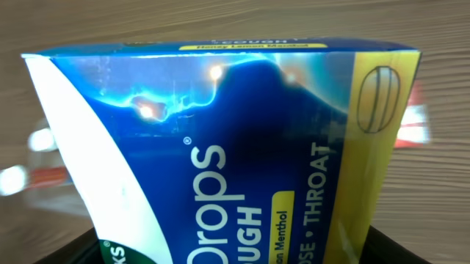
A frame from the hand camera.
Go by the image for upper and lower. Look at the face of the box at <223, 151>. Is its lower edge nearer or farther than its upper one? Farther
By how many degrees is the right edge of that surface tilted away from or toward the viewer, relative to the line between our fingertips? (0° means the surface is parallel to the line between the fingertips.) Toward the viewer by 1 degree
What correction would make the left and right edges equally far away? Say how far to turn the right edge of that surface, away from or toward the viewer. Turn it away from the viewer by 4 degrees
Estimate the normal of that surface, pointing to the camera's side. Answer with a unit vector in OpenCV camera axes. (-0.02, 0.34, -0.94)
